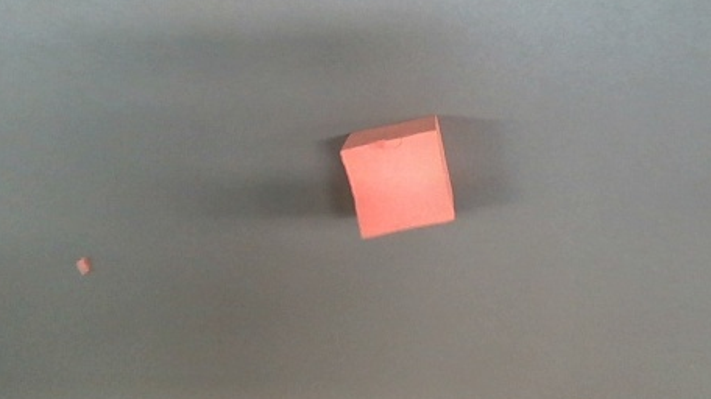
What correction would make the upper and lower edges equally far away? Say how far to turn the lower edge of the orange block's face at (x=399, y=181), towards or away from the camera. Turn it 12° towards the camera
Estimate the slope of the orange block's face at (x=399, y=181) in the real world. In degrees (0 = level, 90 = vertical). 4°
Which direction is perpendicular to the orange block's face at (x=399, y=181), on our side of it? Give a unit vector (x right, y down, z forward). (-0.15, 0.23, -0.96)
